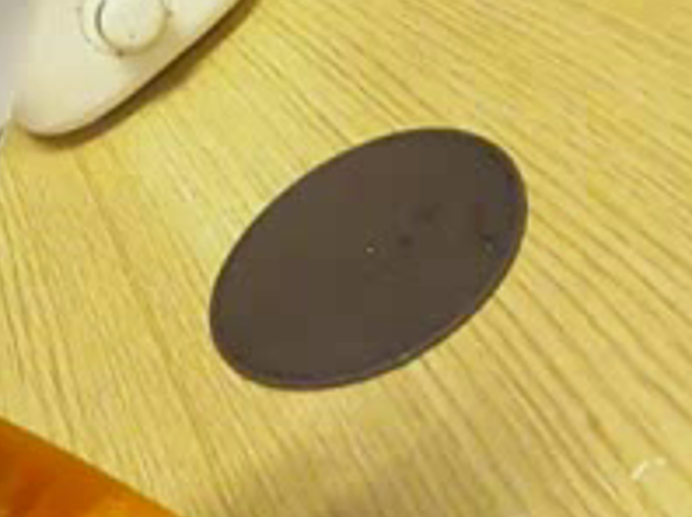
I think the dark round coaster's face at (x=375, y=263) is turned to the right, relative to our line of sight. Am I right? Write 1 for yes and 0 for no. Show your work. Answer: Normal (right, down, forward): [-0.41, -0.60, -0.69]
Result: 0
